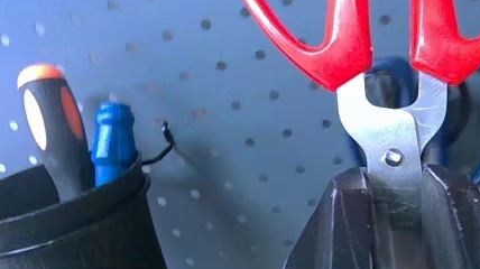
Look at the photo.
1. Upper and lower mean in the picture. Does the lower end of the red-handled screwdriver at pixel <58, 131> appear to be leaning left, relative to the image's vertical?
no
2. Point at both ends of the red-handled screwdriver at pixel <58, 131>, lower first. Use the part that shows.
<82, 195> and <34, 64>
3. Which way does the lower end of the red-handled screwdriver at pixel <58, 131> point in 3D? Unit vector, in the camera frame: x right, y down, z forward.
[0.28, 0.96, 0.04]
